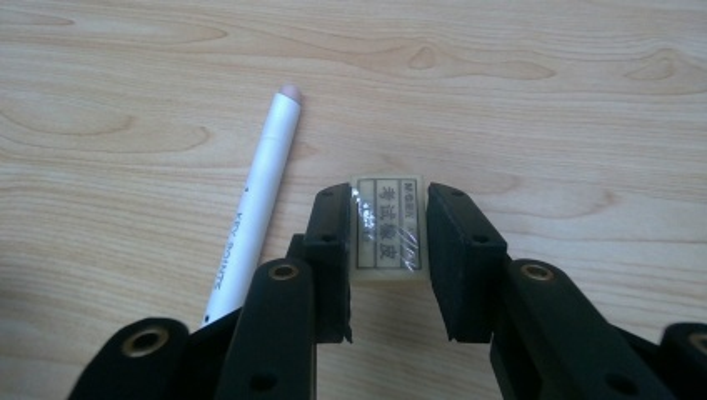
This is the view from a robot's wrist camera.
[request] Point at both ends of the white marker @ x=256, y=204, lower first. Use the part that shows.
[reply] x=218, y=329 and x=294, y=86
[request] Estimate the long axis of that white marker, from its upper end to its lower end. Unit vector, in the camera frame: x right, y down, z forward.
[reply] x=-0.17, y=0.90, z=-0.41
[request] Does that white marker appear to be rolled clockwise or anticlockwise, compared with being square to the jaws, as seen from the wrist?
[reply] Clockwise
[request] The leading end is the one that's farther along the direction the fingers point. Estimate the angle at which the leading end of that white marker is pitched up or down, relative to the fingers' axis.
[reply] 48 deg up
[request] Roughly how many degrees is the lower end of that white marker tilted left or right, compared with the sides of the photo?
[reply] 17 deg left
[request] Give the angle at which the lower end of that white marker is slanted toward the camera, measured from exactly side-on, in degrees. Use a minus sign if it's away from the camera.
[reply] 22
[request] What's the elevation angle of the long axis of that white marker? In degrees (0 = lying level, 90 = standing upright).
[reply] 1 deg
